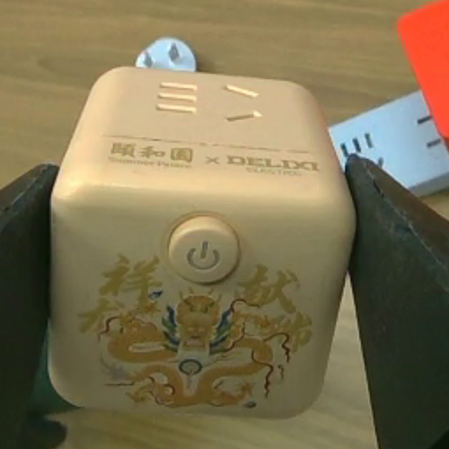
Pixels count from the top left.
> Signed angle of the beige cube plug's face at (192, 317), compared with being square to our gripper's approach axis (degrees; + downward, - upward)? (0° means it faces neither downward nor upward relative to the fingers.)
-27
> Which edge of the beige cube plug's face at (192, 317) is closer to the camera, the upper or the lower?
the upper edge
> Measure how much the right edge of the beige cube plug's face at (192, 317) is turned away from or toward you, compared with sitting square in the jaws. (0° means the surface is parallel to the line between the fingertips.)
away from me by 2 degrees
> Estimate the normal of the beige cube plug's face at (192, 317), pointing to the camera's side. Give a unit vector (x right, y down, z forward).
(0.03, 0.56, -0.83)
